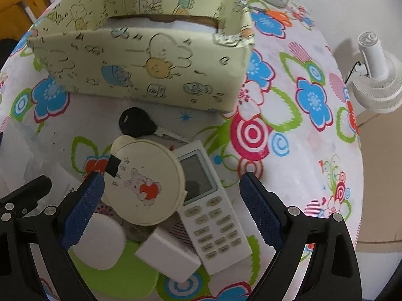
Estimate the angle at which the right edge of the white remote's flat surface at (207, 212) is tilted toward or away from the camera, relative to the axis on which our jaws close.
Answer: 1 deg toward
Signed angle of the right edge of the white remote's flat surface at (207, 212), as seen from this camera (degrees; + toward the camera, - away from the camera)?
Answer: -11
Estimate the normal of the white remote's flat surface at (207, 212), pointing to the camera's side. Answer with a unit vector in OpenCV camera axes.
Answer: (0.14, -0.25, -0.96)
